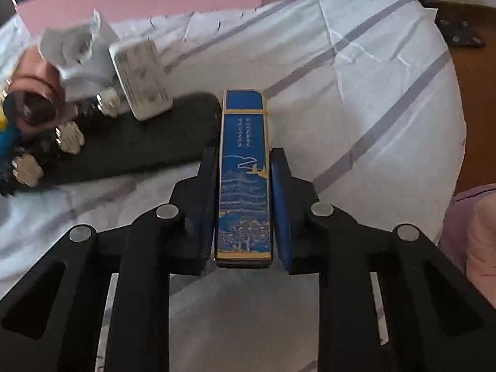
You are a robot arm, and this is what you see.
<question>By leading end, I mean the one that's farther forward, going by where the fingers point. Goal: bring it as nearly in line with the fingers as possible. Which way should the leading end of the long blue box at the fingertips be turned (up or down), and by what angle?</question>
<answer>turn it down by 20 degrees</answer>
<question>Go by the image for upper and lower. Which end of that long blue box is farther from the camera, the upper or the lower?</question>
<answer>upper</answer>
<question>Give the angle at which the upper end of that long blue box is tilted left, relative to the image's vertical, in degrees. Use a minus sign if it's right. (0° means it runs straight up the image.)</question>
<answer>1</answer>
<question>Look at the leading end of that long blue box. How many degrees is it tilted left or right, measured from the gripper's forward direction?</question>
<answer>0 degrees</answer>
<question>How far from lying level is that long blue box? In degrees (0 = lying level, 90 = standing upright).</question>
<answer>10 degrees</answer>
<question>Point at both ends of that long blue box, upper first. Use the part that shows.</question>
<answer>(242, 89) and (245, 268)</answer>
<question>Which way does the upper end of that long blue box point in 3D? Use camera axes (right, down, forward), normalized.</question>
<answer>(-0.02, -0.82, 0.57)</answer>
